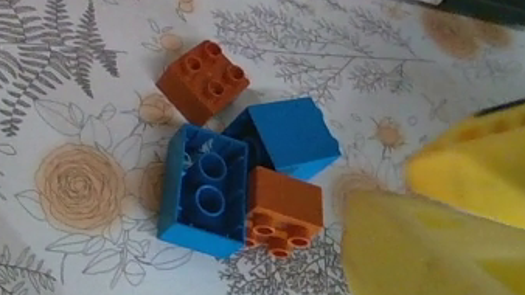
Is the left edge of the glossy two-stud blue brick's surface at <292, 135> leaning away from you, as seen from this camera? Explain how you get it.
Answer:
Normal (right, down, forward): [0.47, -0.45, -0.76]
Result: no
